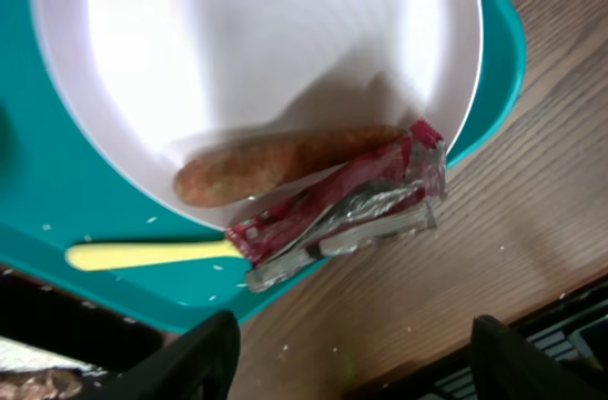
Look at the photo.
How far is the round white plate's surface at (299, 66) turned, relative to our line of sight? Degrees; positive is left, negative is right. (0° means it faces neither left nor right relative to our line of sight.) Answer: 3
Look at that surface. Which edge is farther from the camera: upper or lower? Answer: Lower.
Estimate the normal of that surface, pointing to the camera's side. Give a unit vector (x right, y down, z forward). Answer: (-0.04, 0.59, -0.81)
